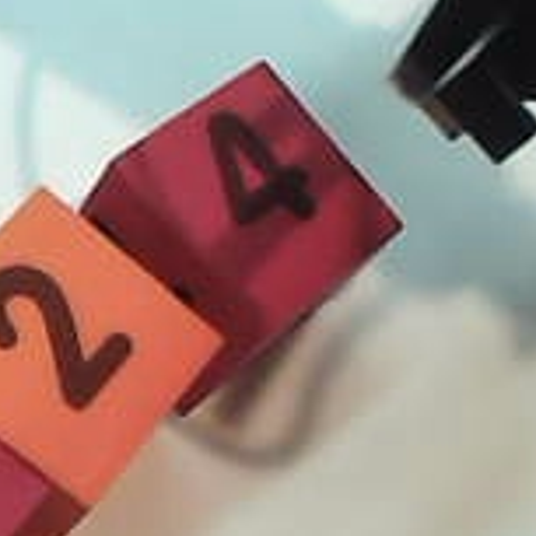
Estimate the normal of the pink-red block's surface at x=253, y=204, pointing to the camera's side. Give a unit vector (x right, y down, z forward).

[0.42, -0.37, -0.83]

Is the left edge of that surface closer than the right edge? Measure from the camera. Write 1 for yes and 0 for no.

1

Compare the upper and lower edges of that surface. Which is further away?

Upper

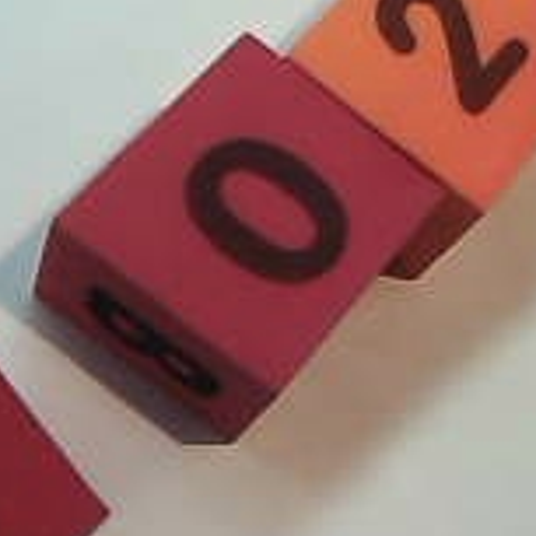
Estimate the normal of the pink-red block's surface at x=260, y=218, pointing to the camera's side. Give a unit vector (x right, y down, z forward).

[0.16, -0.29, -0.94]

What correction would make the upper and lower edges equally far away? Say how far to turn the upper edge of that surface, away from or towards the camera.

Turn it 18° towards the camera

